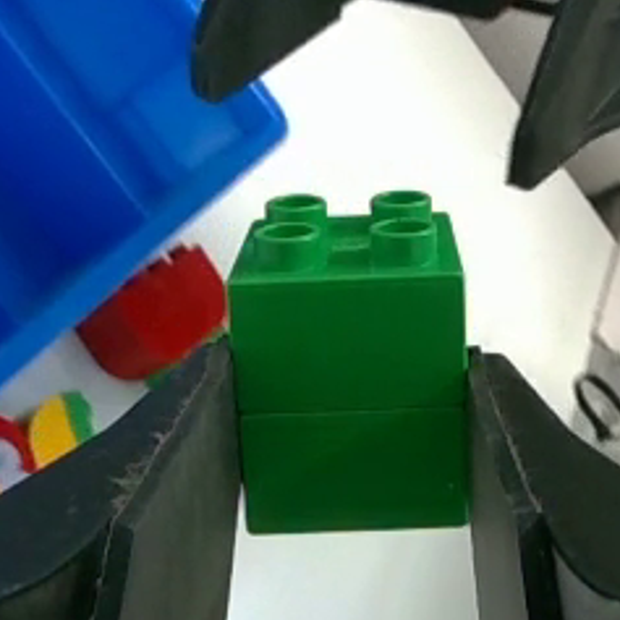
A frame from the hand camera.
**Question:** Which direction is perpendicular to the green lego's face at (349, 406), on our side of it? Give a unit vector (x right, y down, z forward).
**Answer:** [-0.05, 0.35, -0.94]

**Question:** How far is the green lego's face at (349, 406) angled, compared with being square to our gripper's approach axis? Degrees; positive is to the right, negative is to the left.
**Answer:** 2

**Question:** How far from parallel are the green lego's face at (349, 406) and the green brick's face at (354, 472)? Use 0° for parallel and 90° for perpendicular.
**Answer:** 1 degree

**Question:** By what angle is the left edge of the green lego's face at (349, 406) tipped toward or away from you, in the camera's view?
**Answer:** away from me by 1 degree

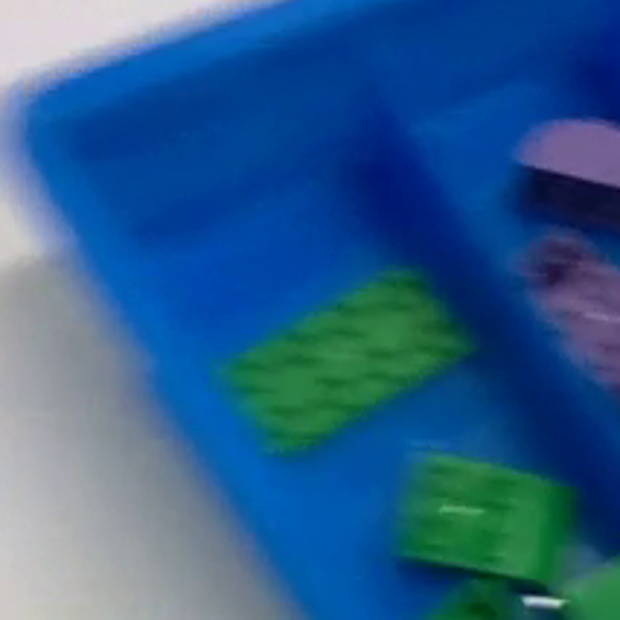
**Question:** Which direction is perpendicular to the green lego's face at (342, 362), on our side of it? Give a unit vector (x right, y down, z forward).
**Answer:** [-0.16, -0.39, -0.91]

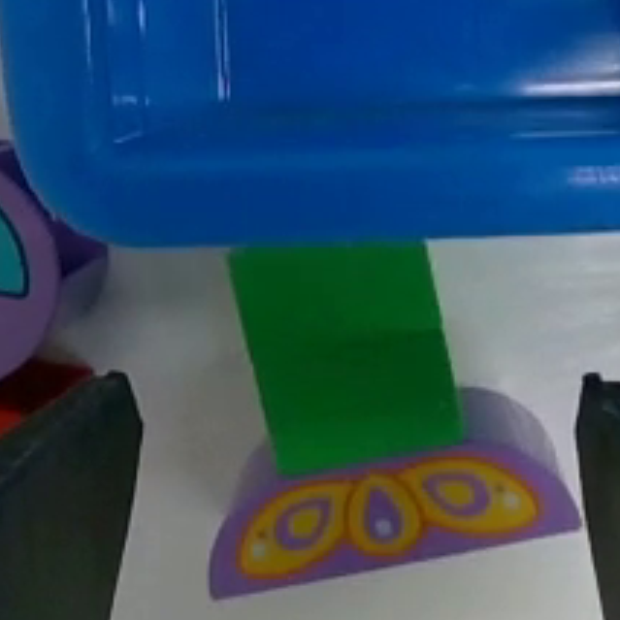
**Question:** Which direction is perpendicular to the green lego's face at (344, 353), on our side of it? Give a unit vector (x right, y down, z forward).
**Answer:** [-0.09, 0.23, -0.97]

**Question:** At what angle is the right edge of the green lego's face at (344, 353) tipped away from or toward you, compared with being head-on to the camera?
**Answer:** toward me by 3 degrees

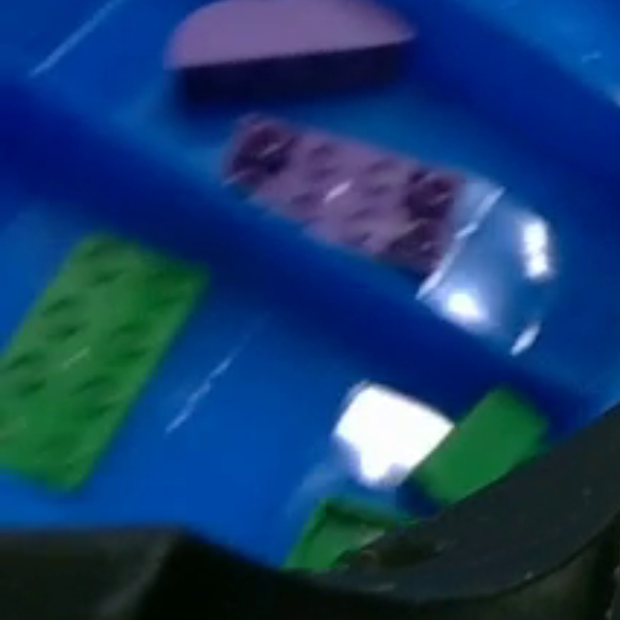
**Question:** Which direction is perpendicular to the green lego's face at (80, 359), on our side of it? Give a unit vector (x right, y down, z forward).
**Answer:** [0.03, -0.24, -0.97]

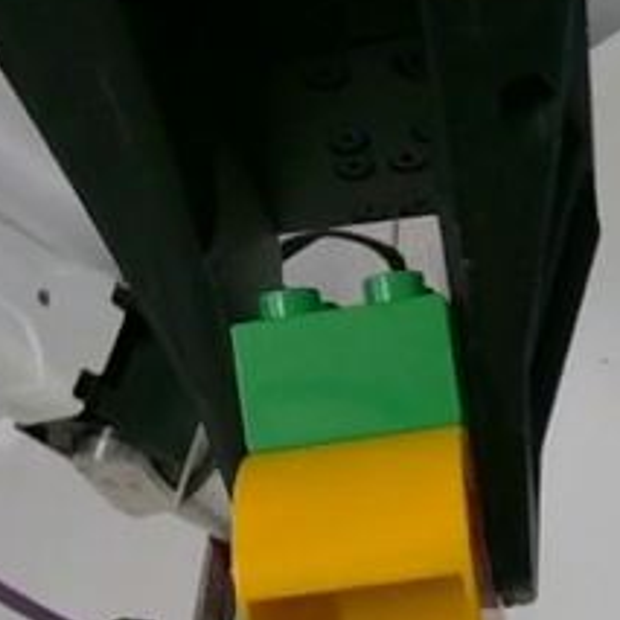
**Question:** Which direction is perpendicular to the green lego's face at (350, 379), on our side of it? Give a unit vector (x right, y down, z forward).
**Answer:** [-0.24, -0.08, -0.97]

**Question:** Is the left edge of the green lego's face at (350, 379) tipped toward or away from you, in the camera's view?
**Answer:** away from me

